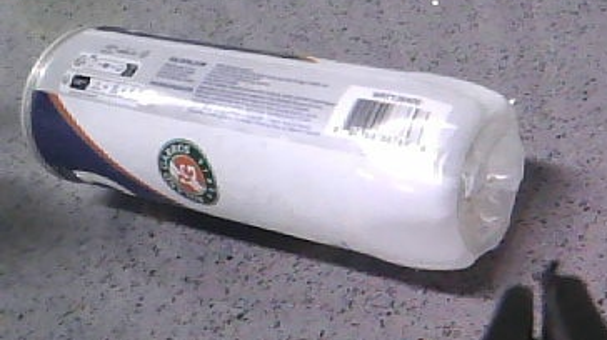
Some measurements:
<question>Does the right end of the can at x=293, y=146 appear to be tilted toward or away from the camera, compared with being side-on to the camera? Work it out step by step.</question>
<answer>Ends: right x=518, y=196; left x=26, y=86
Axis, left to right (right, down, forward): x=0.80, y=0.20, z=-0.57
Result: Toward</answer>
